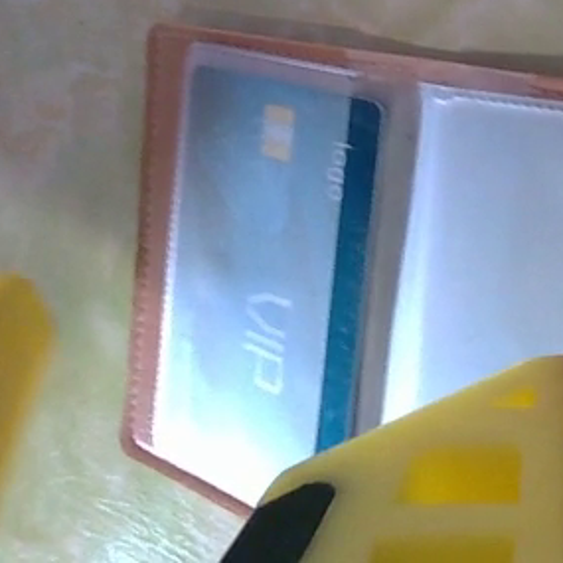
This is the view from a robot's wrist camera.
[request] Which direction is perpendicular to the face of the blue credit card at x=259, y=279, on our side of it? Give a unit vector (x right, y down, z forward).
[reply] x=-0.73, y=0.20, z=-0.66
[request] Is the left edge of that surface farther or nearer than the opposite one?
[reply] farther
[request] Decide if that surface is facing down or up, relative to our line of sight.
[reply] down
